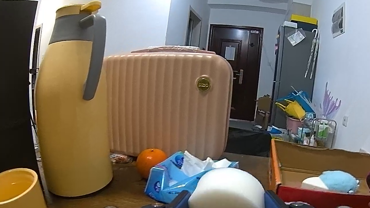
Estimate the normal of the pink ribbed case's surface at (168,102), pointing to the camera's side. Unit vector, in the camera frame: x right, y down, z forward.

(-0.26, 0.11, -0.96)

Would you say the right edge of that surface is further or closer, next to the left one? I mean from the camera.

closer

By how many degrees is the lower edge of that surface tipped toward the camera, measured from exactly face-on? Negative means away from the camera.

-7

